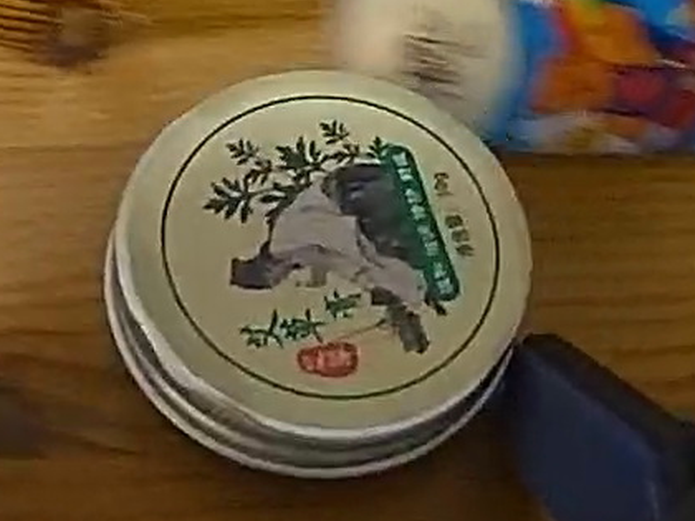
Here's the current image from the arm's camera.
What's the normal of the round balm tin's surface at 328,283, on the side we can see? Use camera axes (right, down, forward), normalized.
x=0.11, y=-0.42, z=-0.90
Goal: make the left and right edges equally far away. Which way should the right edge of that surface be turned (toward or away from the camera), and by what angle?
turn it toward the camera by 6°
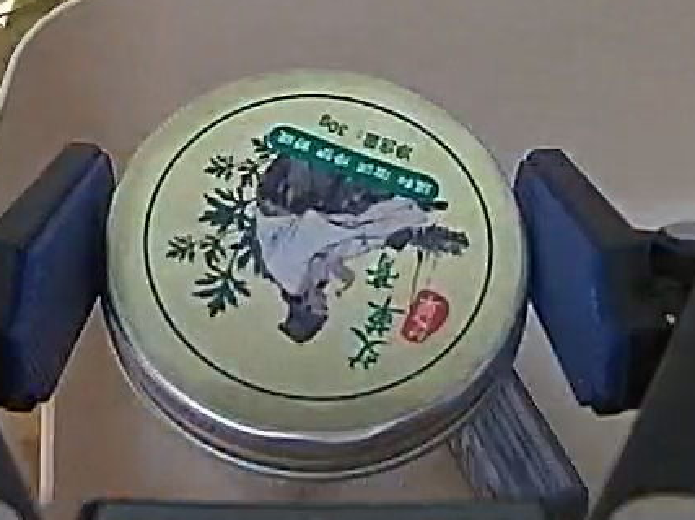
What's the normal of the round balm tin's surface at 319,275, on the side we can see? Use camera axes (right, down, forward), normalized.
x=-0.02, y=-0.42, z=-0.91
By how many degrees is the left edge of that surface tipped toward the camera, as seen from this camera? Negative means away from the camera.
-2
